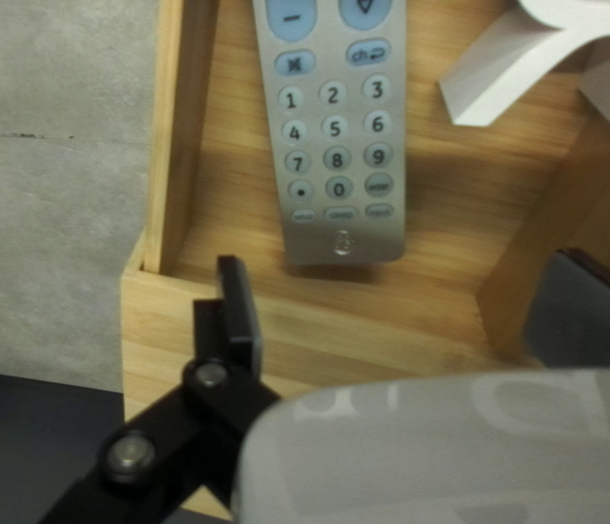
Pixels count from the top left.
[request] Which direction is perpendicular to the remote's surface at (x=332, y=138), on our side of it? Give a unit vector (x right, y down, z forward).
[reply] (-0.03, 0.56, -0.83)
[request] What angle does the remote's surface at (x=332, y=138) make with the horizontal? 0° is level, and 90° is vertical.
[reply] 9°.
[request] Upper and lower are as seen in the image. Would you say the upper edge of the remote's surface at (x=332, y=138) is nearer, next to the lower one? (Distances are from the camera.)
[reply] Yep.
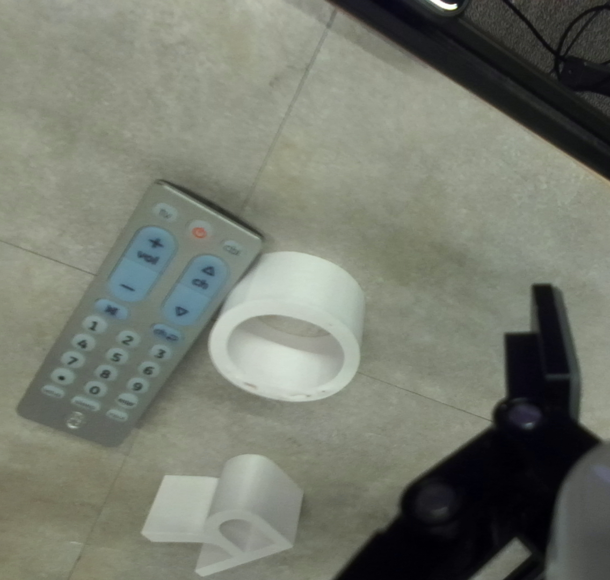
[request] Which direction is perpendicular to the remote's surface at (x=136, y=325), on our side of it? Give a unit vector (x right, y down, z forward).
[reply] (-0.12, 0.54, -0.83)
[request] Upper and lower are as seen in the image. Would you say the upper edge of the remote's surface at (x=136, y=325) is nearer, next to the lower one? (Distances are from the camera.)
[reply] Yep.
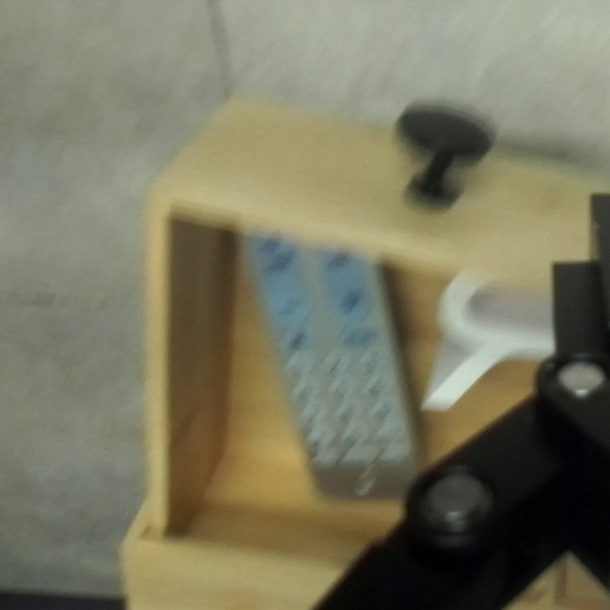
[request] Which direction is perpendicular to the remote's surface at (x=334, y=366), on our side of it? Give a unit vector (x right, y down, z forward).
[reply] (-0.27, 0.60, -0.75)
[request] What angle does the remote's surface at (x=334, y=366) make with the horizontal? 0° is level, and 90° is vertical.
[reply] 5°.
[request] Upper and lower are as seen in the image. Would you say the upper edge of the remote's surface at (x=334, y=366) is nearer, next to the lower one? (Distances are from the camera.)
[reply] Yep.
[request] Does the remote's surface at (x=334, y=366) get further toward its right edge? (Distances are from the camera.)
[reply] Nope.
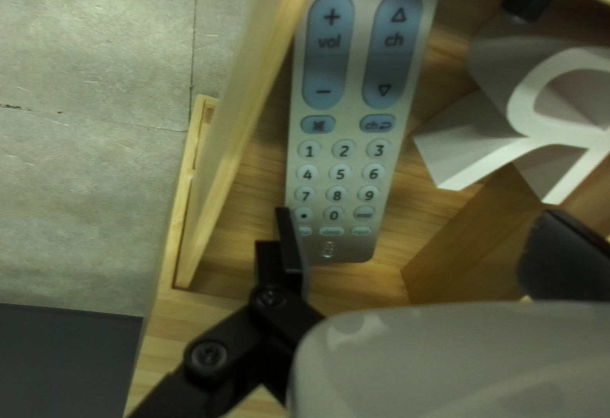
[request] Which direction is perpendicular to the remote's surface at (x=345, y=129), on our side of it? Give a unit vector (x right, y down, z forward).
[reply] (0.09, 0.64, -0.76)
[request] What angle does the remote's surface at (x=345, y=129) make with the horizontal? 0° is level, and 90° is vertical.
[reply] 8°.
